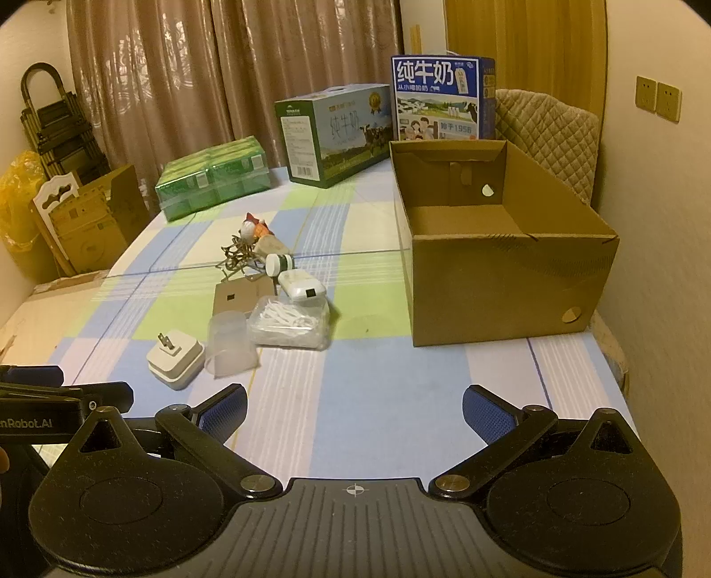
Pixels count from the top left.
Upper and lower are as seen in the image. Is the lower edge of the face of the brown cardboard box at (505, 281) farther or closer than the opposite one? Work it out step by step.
Normal (right, down, forward): x=-0.04, y=0.63, z=-0.77
Result: farther

